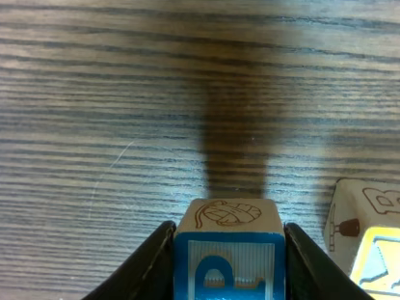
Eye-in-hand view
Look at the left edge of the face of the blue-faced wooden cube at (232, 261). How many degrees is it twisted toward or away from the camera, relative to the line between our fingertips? 1° toward
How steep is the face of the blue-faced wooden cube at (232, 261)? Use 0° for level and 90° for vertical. 17°
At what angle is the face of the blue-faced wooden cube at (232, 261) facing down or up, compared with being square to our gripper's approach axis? 23° up
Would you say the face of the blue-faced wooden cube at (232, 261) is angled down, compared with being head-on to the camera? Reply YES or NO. YES
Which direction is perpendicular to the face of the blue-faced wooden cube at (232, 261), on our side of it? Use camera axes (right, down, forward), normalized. (-0.09, 0.10, -0.99)
